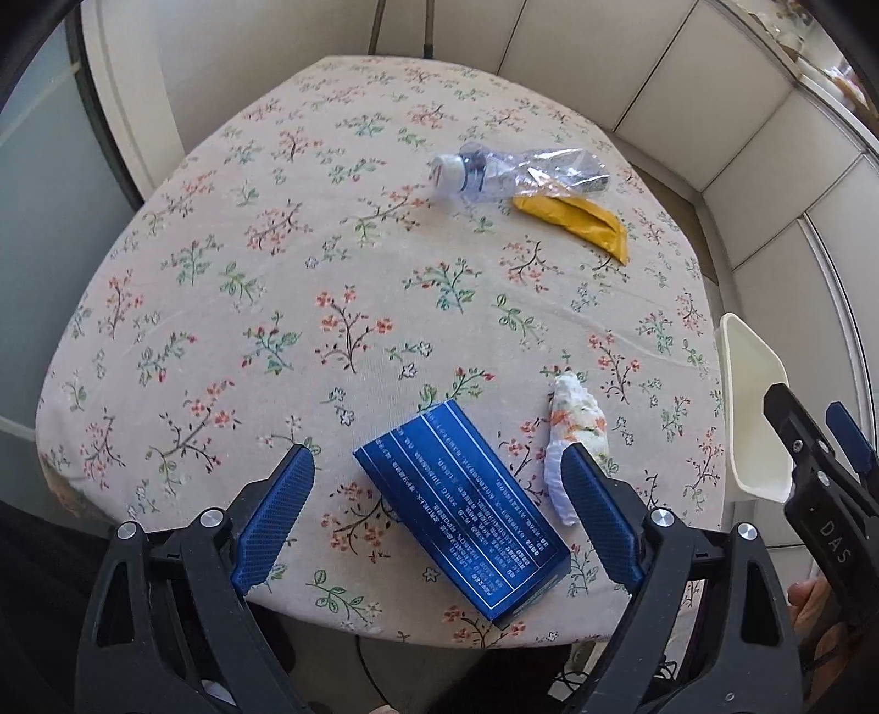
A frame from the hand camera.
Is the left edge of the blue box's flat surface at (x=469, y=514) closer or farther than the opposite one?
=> closer
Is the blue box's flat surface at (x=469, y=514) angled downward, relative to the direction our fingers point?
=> no
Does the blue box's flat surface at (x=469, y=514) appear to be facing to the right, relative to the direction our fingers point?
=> yes
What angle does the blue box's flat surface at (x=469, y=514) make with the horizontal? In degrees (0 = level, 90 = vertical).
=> 2°
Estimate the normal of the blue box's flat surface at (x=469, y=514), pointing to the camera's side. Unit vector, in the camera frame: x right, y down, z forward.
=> x=0.16, y=-0.36, z=-0.92
